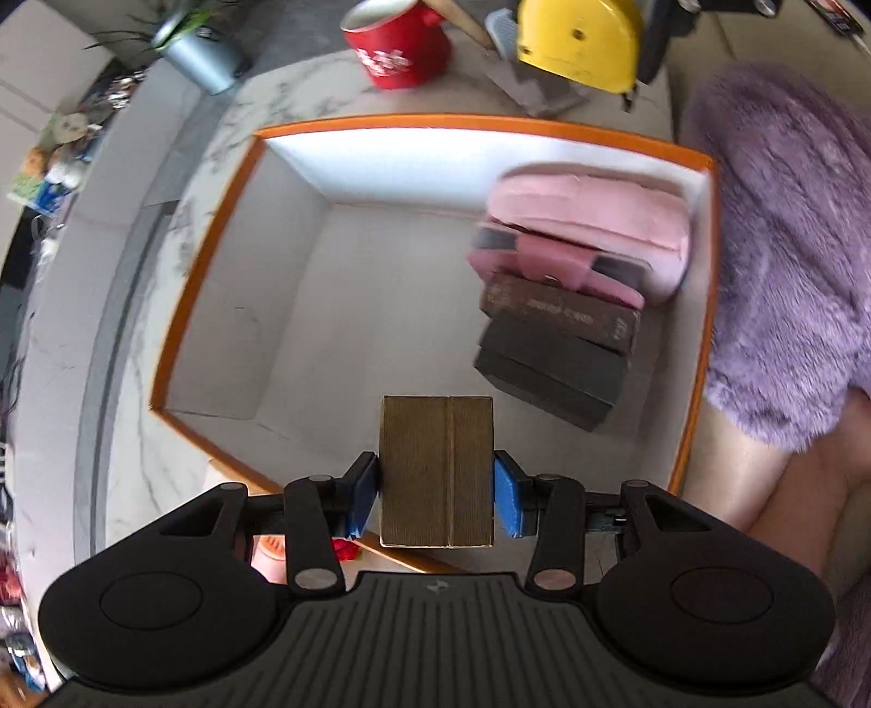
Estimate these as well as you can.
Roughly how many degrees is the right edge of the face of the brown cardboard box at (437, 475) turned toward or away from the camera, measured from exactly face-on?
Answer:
3 deg toward the camera
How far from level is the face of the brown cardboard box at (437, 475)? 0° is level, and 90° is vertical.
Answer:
18 deg
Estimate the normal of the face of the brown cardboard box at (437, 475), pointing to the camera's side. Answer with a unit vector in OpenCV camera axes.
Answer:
(-0.06, -0.38, -0.92)
